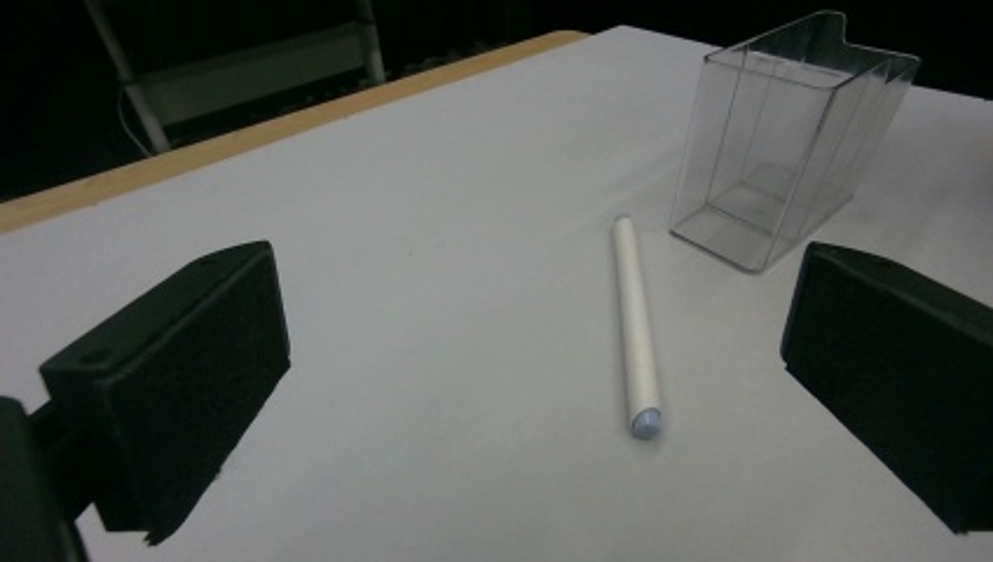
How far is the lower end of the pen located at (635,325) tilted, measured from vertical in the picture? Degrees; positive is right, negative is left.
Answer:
6
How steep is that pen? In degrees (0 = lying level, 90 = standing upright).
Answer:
0 deg
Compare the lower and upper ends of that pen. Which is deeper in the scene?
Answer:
upper
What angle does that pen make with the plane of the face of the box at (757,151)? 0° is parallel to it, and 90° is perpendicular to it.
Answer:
51 deg
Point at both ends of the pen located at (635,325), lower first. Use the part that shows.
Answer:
(647,439) and (623,216)
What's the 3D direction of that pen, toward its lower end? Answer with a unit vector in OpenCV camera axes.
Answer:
x=-0.13, y=0.64, z=-0.75
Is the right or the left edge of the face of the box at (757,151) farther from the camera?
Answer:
left
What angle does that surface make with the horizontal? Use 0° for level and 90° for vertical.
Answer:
87 deg
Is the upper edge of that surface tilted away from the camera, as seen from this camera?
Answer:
nope
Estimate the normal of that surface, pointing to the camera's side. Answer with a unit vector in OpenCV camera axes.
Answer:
x=-0.72, y=0.51, z=-0.48
